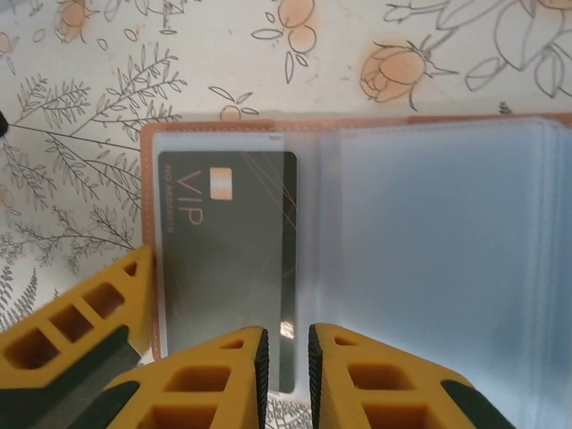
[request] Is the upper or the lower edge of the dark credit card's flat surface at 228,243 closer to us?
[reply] The upper edge
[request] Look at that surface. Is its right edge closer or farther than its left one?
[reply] Closer
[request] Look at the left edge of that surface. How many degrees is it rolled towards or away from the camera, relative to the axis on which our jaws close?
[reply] Away from the camera by 20°
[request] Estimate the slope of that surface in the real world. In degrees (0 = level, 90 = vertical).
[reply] 1°
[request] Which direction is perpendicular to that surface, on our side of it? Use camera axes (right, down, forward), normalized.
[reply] [-0.35, 0.12, -0.93]
